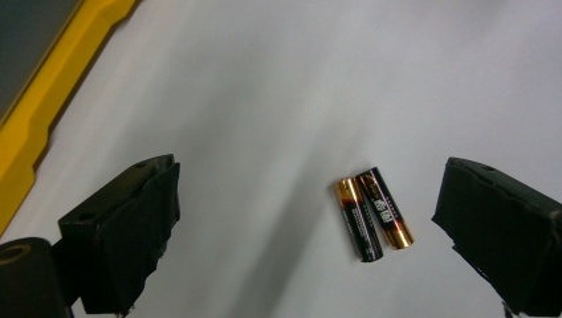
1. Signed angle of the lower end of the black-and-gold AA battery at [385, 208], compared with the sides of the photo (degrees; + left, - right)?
-27
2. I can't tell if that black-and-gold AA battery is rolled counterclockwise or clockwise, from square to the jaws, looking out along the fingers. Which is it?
Counterclockwise
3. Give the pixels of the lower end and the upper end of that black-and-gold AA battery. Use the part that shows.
[405, 247] and [366, 171]
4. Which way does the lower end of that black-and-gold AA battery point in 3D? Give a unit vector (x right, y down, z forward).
[0.43, 0.90, -0.12]
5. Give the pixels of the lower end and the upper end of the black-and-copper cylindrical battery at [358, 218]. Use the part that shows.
[373, 261] and [344, 178]
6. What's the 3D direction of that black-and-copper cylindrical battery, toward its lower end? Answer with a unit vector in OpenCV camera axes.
[0.31, 0.94, -0.11]
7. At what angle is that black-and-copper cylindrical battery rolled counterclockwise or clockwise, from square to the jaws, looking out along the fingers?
20° counterclockwise
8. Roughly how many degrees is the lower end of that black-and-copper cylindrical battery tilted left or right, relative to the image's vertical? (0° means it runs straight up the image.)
19° right
